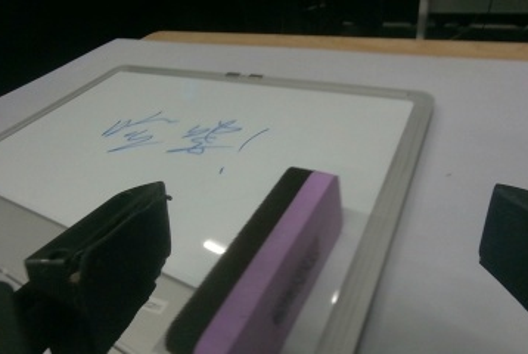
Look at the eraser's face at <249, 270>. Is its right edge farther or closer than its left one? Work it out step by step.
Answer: Normal (right, down, forward): (-0.16, -0.75, -0.65)
Result: closer
